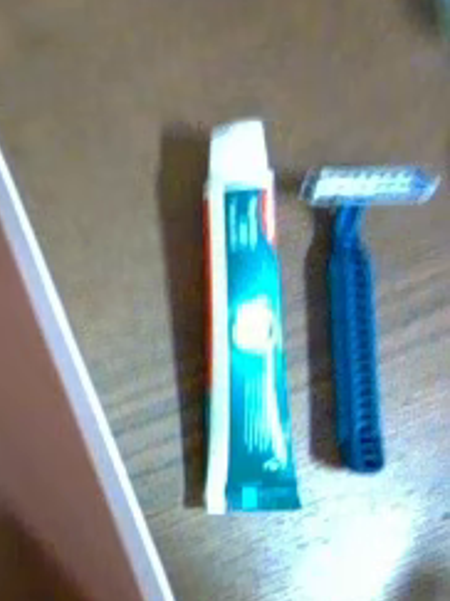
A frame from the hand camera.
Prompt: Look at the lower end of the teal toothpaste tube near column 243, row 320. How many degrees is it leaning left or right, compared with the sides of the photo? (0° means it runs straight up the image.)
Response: 3° right

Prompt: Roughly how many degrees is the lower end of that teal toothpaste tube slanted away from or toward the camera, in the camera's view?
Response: 7° toward

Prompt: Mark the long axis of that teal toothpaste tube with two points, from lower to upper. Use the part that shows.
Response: column 253, row 514 and column 232, row 122

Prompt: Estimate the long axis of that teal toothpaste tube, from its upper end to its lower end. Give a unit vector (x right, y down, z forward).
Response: (0.08, 0.99, -0.15)

